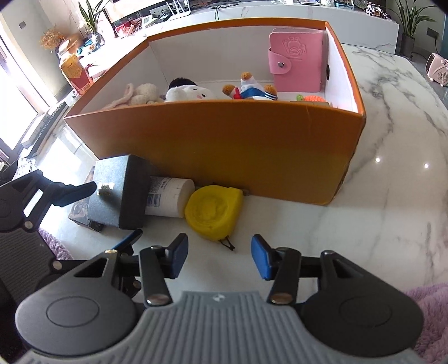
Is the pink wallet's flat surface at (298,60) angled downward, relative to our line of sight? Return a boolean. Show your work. Normal (right, down, forward): x=-0.17, y=0.84, z=-0.51
Result: true
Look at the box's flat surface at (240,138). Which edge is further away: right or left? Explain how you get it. Normal (right, down, forward): x=-0.28, y=0.83, z=-0.48
Result: the left edge
